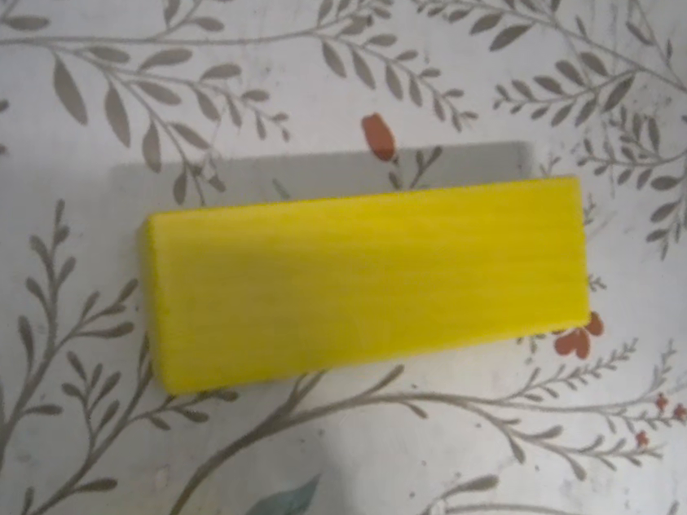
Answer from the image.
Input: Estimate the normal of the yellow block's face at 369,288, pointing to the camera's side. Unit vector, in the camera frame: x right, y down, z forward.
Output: [0.48, -0.11, -0.87]
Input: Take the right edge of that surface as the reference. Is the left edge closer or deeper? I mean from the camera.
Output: closer
